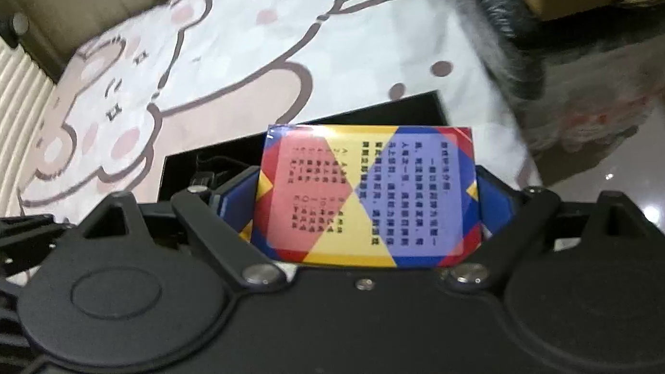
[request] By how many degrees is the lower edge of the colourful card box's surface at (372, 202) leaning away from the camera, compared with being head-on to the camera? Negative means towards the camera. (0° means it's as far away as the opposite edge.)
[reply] -15
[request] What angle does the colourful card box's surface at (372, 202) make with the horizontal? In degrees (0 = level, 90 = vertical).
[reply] 13°
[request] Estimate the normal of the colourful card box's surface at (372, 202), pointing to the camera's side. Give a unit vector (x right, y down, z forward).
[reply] x=-0.13, y=-0.30, z=-0.95
